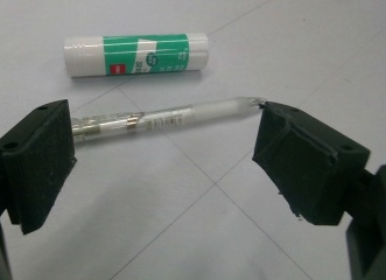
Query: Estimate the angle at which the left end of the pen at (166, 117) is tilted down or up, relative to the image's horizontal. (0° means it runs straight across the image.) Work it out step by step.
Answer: Ends: left (72, 131); right (265, 102)
Result: 8° down
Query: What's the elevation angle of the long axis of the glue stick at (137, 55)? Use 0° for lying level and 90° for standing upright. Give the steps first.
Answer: Ends: left (64, 59); right (208, 52)
Axis, right to left (right, down, forward): x=-0.96, y=0.08, z=-0.26
Up: x=0.21, y=-0.51, z=-0.83
Result: 1°
